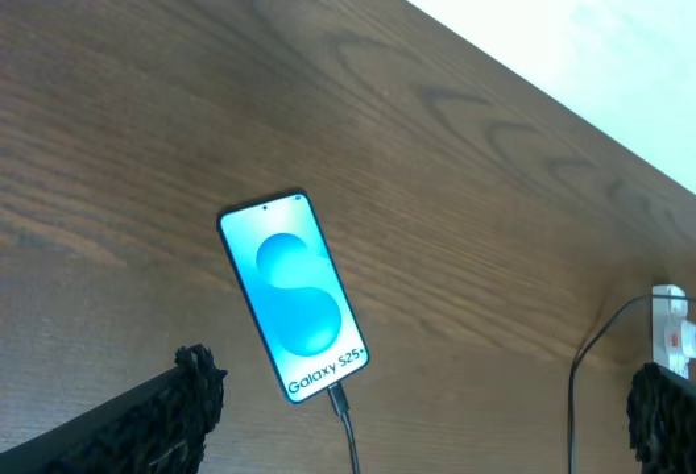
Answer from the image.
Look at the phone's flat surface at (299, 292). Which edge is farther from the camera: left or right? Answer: Right
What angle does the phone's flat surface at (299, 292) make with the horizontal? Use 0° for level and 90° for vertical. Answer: 1°
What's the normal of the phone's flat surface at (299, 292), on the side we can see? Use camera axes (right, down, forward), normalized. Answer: (0.38, -0.16, -0.91)
